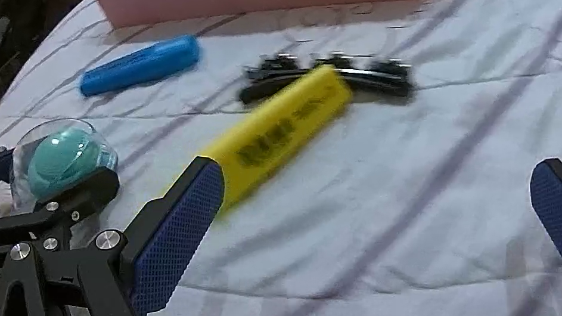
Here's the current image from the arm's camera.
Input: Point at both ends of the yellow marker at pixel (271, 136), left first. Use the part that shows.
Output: (203, 198) and (340, 74)
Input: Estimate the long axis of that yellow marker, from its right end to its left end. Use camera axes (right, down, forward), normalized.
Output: x=-0.73, y=0.68, z=-0.12
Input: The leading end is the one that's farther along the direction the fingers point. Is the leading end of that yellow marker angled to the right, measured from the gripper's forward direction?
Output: Yes
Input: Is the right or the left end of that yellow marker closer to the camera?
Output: Left
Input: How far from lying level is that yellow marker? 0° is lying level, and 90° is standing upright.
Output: 2°
